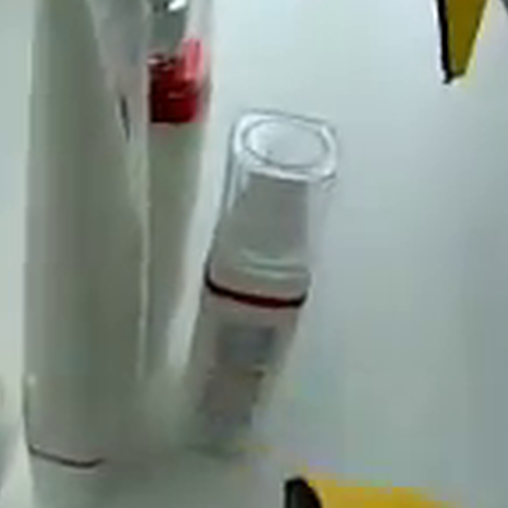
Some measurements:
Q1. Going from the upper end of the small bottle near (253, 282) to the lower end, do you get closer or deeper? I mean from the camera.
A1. deeper

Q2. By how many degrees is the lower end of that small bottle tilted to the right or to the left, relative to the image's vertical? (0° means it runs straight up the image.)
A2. 15 deg left

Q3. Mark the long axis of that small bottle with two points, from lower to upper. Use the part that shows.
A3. (204, 447) and (292, 115)

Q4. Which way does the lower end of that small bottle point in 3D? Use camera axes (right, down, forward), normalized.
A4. (-0.19, 0.80, 0.57)

